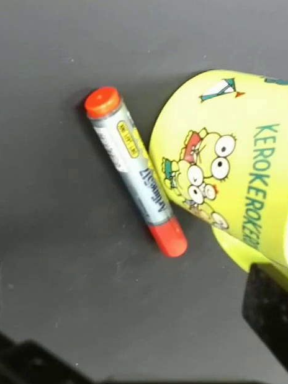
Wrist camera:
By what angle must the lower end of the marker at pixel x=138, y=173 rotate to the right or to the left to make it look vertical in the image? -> turn it 26 deg left
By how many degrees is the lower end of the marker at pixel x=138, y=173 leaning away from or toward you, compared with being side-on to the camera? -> 42 deg away
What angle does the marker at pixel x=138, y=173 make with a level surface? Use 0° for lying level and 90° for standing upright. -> 1 deg
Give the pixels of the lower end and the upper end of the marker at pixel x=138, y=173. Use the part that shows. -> x=179, y=255 and x=96, y=90
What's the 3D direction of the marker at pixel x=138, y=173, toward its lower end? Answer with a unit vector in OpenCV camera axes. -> (0.33, 0.66, 0.67)
